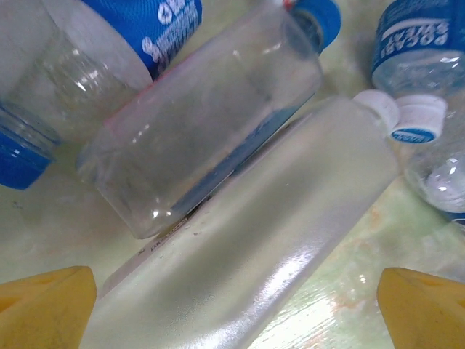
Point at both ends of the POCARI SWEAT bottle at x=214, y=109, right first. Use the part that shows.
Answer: x=334, y=2 and x=106, y=207
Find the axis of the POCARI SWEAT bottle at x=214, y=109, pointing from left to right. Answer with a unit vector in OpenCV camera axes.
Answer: x=0.68, y=-0.69, z=0.27
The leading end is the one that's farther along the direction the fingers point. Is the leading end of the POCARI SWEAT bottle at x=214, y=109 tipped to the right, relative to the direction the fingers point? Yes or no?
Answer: yes
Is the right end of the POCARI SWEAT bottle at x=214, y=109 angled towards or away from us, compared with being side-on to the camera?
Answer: away
